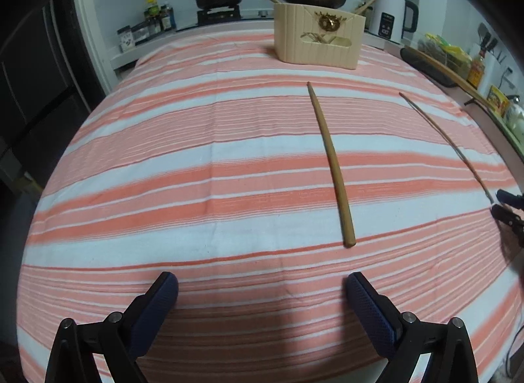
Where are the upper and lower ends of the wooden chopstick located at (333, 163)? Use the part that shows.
(307, 82) and (350, 247)
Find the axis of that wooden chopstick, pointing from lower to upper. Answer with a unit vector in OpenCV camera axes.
[0.04, -0.80, 0.59]
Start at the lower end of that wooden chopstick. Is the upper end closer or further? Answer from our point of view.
Further
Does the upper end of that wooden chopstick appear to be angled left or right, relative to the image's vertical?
Left
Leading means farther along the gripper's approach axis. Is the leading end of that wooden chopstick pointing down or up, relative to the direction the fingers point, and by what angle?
45° up
